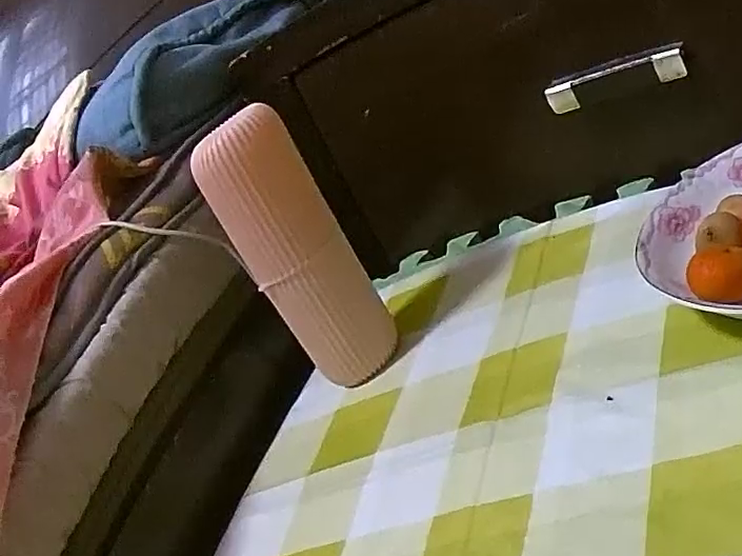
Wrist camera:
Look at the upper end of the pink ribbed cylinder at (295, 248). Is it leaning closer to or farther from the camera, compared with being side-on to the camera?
Closer to the camera.
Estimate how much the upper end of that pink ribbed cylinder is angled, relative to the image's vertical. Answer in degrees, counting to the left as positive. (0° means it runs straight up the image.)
28
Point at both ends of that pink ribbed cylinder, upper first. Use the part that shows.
(231, 116) and (368, 379)
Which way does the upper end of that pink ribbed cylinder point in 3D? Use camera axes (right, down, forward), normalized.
(-0.46, -0.81, -0.36)
